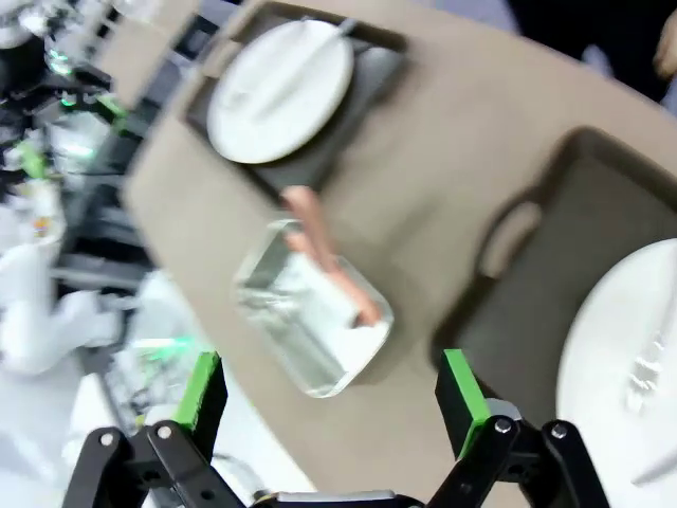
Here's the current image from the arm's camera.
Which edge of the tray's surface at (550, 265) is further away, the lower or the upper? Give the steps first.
Normal (right, down, forward): [-0.51, -0.20, -0.83]
Result: The upper edge
